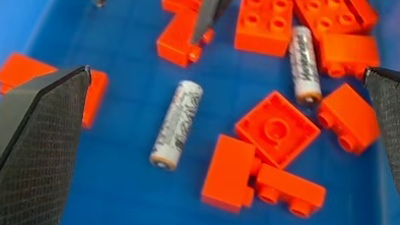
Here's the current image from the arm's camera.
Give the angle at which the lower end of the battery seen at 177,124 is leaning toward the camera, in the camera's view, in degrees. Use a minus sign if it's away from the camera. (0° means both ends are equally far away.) 25
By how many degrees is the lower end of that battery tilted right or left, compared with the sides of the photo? Left by 22 deg.
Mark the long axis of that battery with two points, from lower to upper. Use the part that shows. 160,167 and 193,82
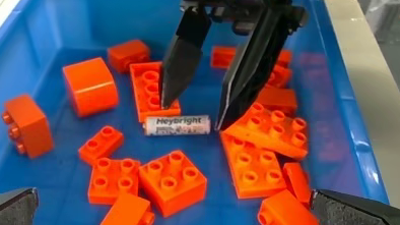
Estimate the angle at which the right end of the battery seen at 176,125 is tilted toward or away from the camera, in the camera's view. Away by 4 deg.
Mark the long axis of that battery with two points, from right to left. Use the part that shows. 210,124 and 143,127
